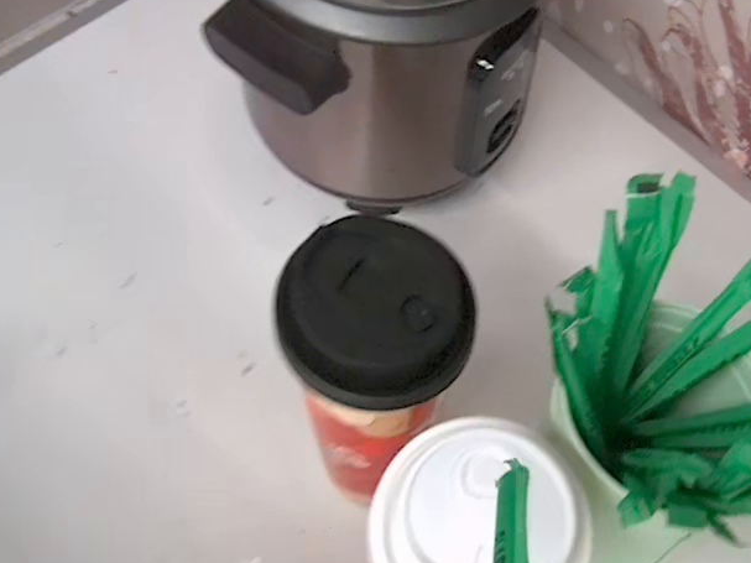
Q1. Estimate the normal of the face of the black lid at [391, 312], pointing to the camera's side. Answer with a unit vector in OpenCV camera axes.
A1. (0.04, -0.55, -0.83)

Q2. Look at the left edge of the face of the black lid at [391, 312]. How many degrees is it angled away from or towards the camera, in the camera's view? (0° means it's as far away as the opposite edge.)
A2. 4° towards the camera

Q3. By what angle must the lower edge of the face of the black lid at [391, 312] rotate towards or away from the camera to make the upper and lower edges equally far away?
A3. turn it 31° away from the camera

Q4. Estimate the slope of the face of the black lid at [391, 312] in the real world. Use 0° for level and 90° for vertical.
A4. 1°

